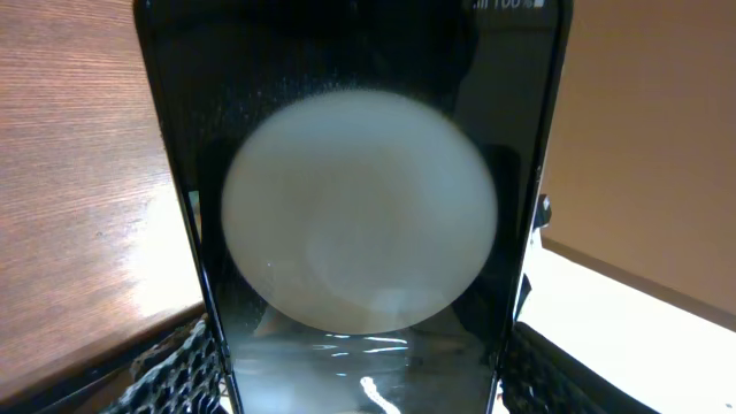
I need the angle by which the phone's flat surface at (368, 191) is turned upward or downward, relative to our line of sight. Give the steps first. Normal (right, down, forward): x=0.03, y=0.39, z=-0.92
Result: 20° downward
